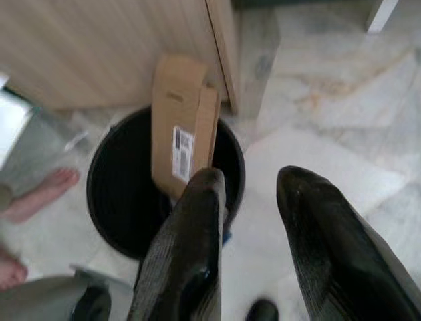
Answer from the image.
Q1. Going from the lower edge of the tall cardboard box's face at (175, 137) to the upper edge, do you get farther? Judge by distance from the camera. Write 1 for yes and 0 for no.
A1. 0

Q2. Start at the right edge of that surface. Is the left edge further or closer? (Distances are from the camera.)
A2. further

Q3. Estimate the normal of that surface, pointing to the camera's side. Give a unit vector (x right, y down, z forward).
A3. x=-0.66, y=0.35, z=-0.66

